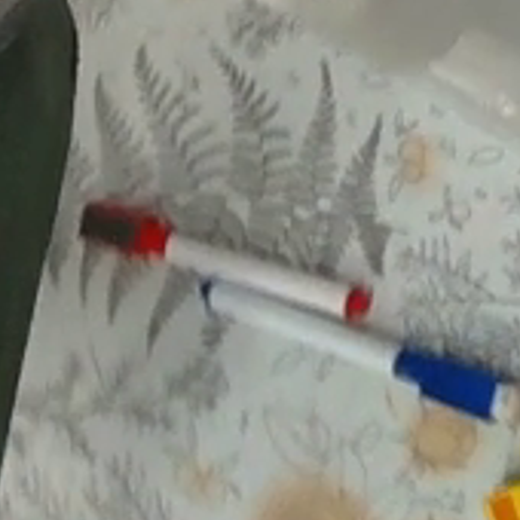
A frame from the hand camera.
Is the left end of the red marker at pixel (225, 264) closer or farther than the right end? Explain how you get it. Ends: left (83, 215); right (368, 313)
Axis, right to left (right, down, forward): (-0.87, -0.29, 0.41)
Result: farther
